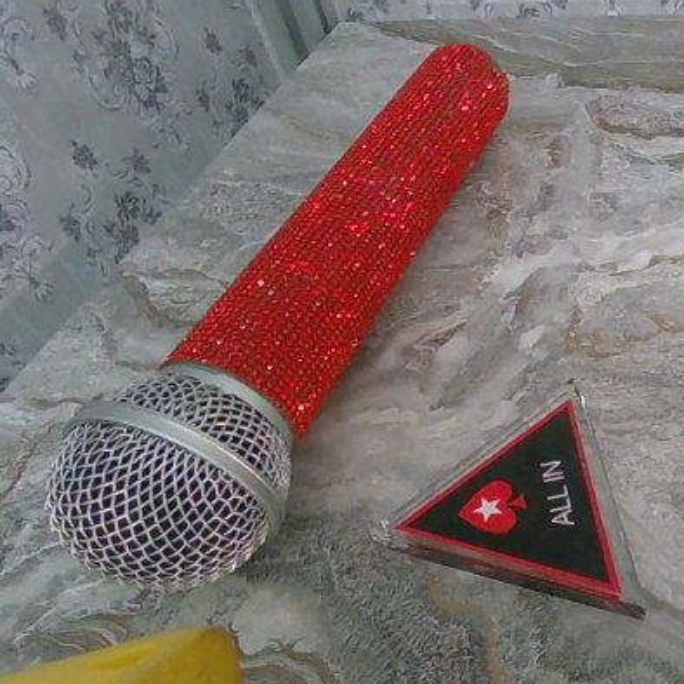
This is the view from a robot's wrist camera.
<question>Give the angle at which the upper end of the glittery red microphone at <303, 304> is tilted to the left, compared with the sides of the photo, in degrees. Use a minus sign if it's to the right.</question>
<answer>-36</answer>
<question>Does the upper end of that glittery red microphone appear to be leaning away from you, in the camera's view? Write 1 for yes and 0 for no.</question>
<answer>1</answer>
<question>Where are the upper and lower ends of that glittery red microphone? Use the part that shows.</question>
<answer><485, 55> and <109, 575></answer>
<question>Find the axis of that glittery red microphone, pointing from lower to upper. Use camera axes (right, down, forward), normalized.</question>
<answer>(0.42, -0.68, 0.61)</answer>
